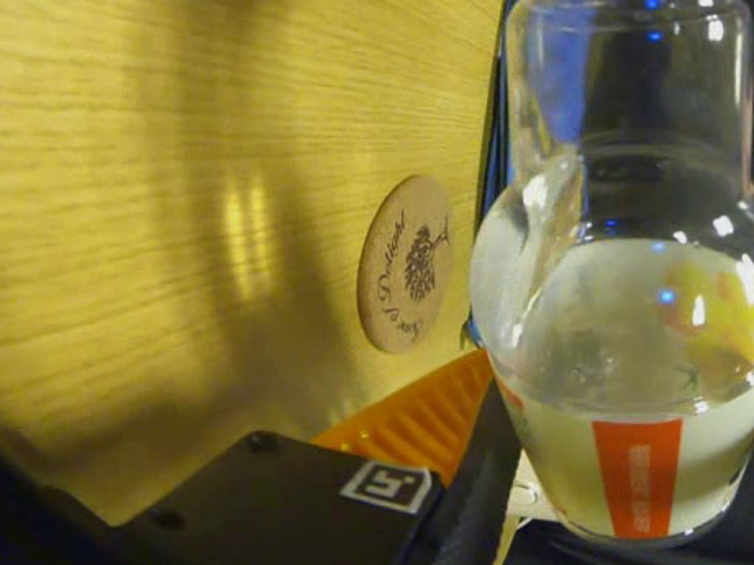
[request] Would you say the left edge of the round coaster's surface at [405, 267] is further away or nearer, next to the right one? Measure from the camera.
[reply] nearer
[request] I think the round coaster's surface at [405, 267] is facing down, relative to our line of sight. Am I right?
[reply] yes
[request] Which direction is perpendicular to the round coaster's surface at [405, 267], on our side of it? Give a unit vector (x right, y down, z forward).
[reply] x=0.86, y=0.26, z=-0.44
